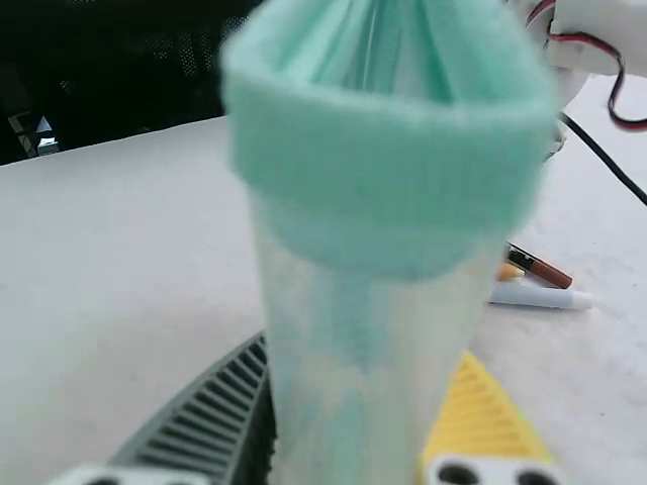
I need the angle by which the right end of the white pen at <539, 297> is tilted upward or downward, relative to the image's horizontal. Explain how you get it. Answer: Ends: right <593, 302>; left <490, 292>
Result: Down by 6°.
